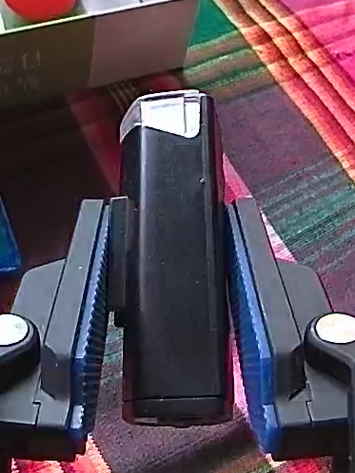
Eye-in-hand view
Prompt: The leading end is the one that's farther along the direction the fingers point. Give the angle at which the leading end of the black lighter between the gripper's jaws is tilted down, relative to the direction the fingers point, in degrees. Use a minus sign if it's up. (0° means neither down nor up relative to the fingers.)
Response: -38

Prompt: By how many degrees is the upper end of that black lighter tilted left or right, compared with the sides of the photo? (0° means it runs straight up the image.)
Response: Left by 1 degree

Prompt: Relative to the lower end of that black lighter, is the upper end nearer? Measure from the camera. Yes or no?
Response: No

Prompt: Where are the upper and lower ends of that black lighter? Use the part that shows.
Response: [174, 91] and [179, 427]

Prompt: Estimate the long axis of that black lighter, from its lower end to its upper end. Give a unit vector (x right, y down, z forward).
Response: [-0.02, -0.94, 0.34]

